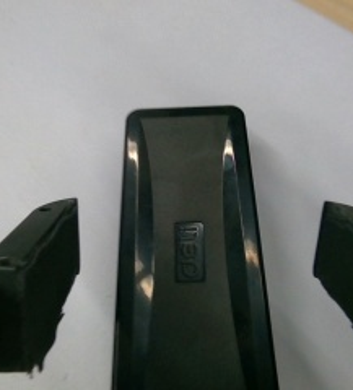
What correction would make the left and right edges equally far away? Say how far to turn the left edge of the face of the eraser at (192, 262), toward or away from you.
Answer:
0 degrees.
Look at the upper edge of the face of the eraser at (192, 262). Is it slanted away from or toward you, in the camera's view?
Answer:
Away.
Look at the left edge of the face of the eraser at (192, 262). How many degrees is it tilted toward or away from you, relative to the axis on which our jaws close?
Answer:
5 degrees away.
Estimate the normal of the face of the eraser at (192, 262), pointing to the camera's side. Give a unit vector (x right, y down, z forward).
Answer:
(-0.04, -0.42, -0.90)
